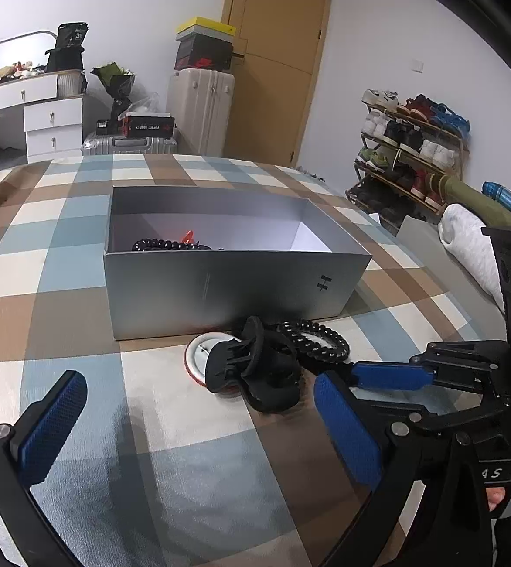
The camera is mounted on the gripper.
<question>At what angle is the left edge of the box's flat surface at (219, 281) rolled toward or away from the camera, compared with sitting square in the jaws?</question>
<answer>Toward by 14°</answer>
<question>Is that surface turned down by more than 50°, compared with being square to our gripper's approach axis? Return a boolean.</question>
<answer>False</answer>
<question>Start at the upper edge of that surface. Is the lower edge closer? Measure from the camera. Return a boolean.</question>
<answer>False</answer>
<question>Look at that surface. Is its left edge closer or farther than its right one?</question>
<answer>Closer</answer>
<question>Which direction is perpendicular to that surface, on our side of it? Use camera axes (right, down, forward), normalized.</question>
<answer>x=0.38, y=0.64, z=-0.67</answer>
